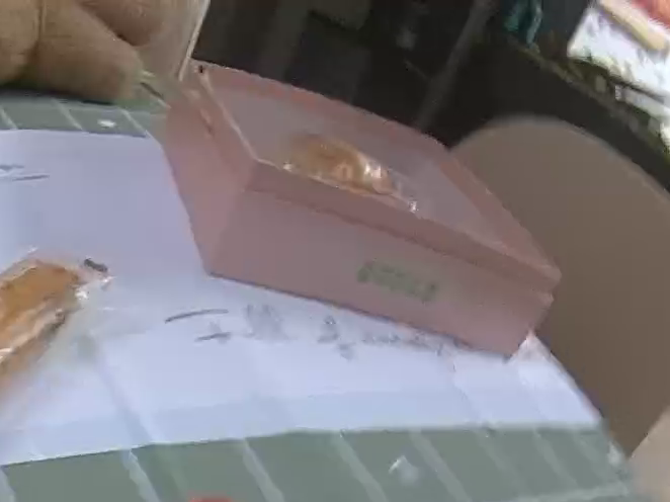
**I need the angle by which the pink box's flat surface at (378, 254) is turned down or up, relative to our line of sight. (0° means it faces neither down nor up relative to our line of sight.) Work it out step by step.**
Normal (right, down, forward): x=0.29, y=0.46, z=-0.84
Result: down by 30°

